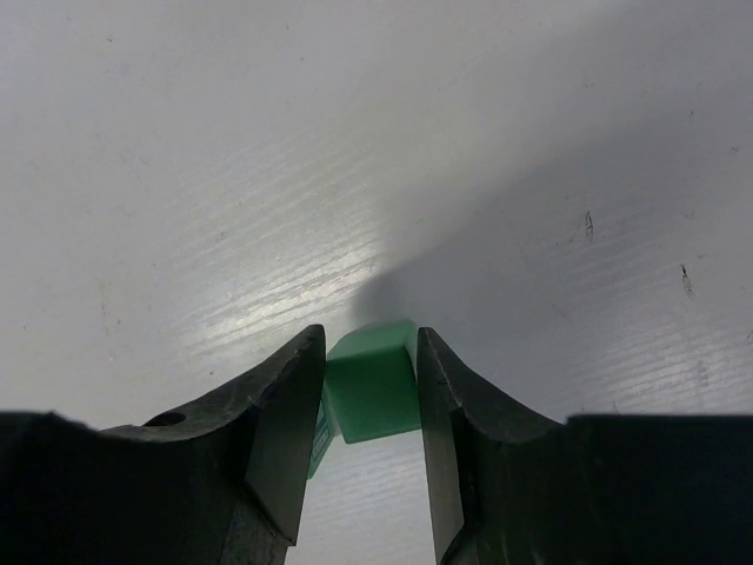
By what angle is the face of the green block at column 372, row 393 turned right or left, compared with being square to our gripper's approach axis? left by 6°
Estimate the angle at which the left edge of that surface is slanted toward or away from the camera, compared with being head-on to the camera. away from the camera by 7°
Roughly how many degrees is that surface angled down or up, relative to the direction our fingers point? up by 45°
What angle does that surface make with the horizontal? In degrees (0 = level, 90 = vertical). 6°
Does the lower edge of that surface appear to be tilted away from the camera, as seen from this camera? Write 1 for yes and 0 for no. 1
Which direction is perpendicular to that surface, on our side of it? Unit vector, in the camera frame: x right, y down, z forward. [-0.10, 0.09, -0.99]
